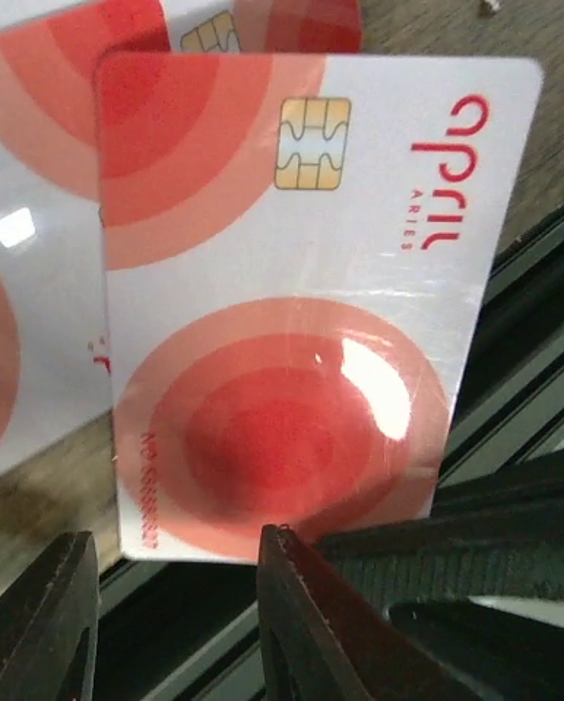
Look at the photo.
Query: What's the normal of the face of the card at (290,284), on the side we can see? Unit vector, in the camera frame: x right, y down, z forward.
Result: (0.19, 0.47, -0.86)
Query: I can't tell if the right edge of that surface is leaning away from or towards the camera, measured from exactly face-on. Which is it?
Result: away
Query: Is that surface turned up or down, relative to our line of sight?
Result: down
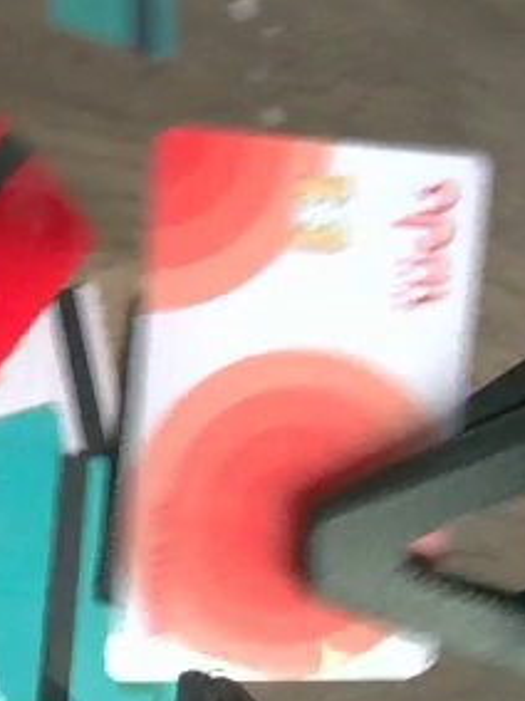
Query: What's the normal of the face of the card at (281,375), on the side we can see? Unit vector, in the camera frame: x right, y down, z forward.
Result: (0.33, 0.07, -0.94)
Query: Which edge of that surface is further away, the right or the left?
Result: right
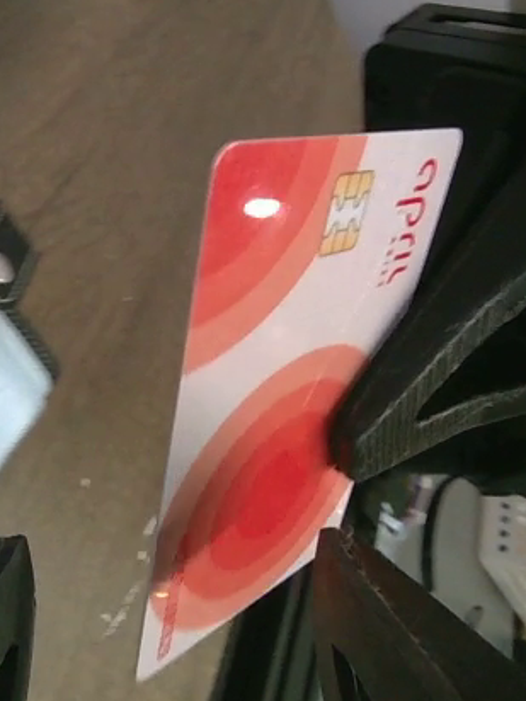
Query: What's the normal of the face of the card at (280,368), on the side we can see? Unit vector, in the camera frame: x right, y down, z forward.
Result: (0.72, 0.44, -0.53)
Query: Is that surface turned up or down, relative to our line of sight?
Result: down
